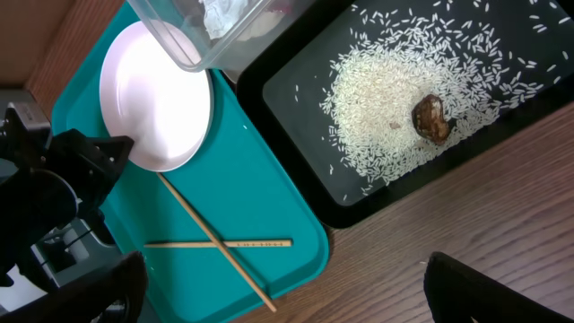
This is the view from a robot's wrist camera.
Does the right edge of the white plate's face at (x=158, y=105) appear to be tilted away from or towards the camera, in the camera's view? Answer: towards
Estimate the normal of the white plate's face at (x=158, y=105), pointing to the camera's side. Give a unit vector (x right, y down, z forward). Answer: (-0.37, 0.14, -0.92)
